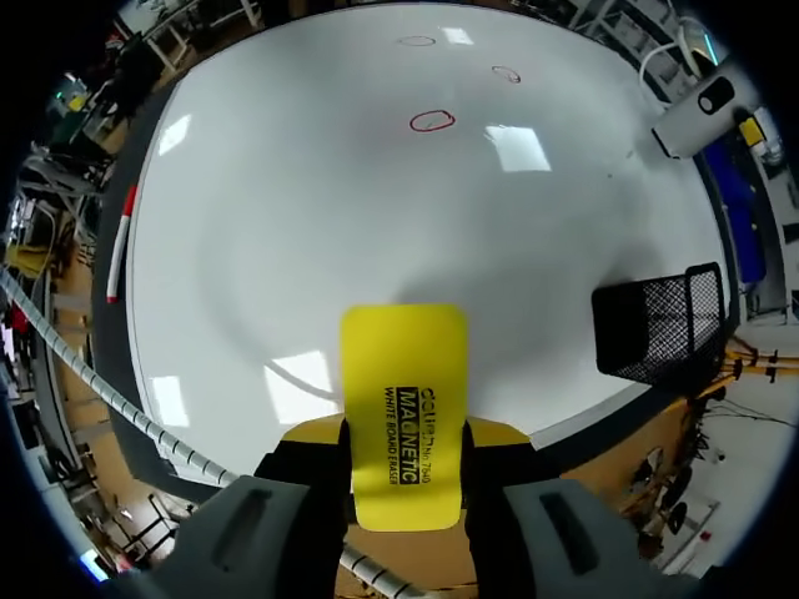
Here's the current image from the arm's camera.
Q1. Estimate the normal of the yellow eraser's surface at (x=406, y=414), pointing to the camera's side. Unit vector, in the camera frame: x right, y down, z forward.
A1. [-0.02, -0.15, -0.99]

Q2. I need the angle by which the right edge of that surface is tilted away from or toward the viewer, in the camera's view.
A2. 0 deg

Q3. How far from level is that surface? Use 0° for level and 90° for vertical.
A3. 5 deg

